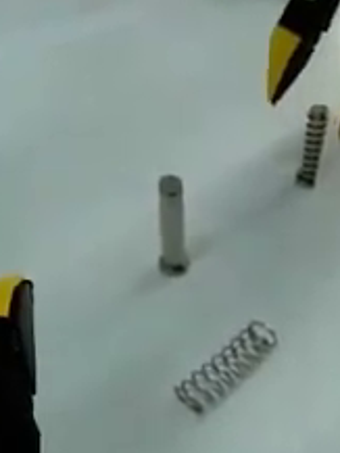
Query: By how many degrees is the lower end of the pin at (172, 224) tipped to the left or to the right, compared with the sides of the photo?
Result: right by 2 degrees
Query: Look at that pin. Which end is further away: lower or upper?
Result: lower
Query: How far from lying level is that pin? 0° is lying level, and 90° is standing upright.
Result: 89 degrees
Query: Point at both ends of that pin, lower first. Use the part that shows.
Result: (174, 274) and (170, 174)
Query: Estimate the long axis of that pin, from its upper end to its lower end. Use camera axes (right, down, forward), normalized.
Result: (0.02, 0.71, 0.71)
